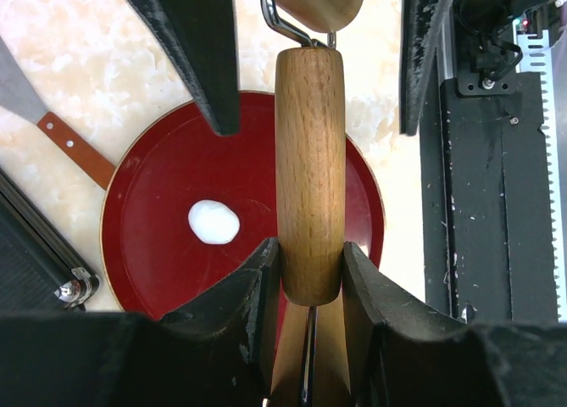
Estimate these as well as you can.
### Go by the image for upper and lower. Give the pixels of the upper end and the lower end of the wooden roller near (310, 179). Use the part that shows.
(310, 47) and (310, 305)

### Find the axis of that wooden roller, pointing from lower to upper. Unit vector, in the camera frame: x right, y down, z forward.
x=-0.02, y=-0.98, z=-0.21

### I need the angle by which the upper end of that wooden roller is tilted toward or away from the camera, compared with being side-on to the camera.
9° toward the camera.

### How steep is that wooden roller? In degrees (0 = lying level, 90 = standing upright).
15°.

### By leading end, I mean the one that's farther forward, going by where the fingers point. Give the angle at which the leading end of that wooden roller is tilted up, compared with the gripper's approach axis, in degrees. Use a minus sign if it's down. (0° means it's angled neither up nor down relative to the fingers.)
52

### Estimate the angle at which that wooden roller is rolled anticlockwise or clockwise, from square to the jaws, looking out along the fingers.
0°.

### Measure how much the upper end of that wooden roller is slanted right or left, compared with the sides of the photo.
0°.

